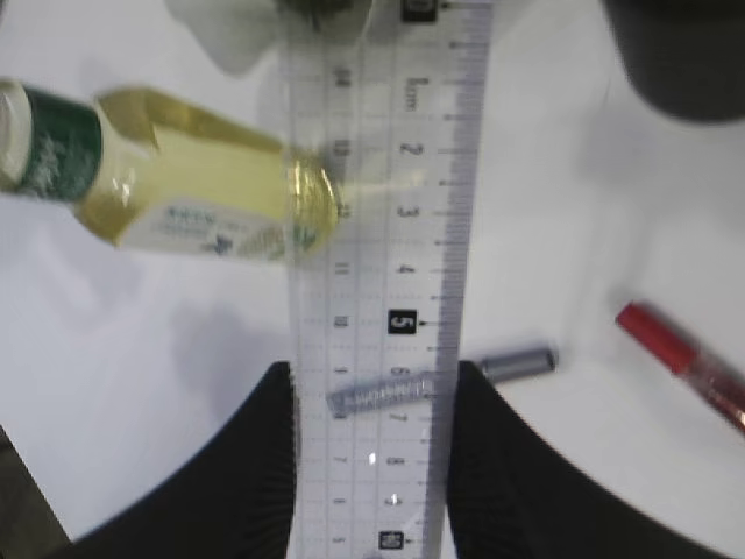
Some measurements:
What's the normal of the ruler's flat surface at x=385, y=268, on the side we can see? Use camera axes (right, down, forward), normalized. [-0.02, 0.42, -0.91]
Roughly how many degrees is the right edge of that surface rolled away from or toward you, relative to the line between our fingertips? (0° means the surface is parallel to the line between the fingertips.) 2° toward me.
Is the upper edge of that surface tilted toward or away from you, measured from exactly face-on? Toward me.
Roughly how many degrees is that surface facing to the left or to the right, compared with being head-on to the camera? 0°.
